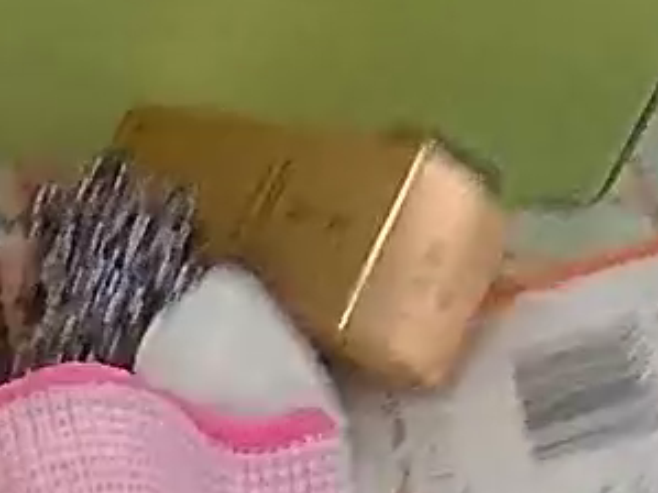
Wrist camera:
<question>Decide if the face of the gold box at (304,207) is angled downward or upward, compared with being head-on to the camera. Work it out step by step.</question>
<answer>Normal (right, down, forward): [-0.61, -0.42, -0.67]
Result: upward</answer>
